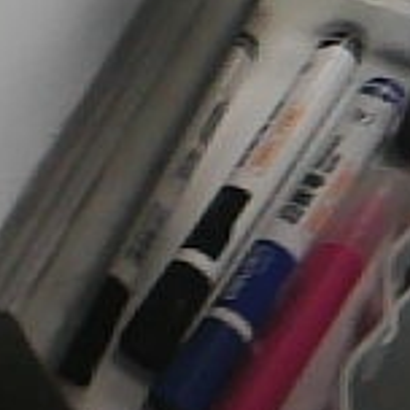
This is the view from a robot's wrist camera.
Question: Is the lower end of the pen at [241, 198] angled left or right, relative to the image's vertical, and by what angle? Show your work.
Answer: Ends: lower [130, 360]; upper [355, 33]
Result: Left by 35°

